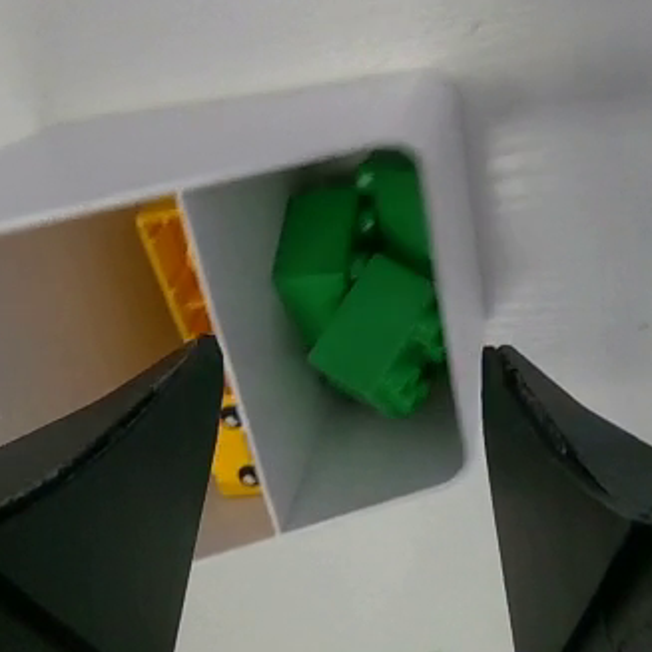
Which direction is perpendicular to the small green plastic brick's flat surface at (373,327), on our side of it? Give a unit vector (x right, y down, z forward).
[-0.24, -0.23, -0.94]
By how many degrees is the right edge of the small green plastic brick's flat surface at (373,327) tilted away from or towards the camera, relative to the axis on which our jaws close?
10 deg towards
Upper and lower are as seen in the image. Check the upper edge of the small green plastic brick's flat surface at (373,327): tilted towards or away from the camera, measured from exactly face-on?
Away
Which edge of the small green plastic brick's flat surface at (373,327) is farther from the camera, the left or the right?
Left
